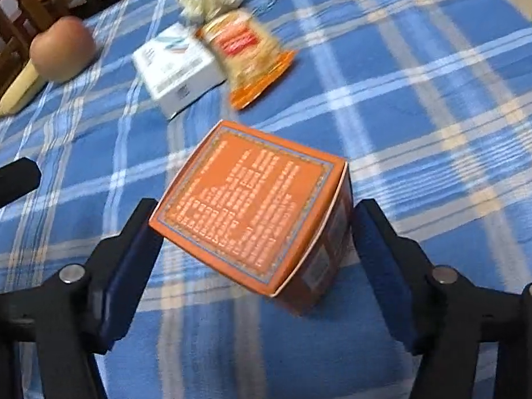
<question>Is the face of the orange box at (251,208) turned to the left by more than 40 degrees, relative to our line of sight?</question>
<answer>No.</answer>
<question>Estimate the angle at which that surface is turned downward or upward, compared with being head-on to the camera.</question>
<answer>Upward by 24 degrees.</answer>
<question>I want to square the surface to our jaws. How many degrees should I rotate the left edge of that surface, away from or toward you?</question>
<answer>Turn it toward me by 16 degrees.</answer>
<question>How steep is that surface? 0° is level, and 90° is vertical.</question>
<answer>6 degrees.</answer>
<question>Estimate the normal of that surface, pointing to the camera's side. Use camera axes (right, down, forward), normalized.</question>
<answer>(-0.25, -0.40, -0.88)</answer>
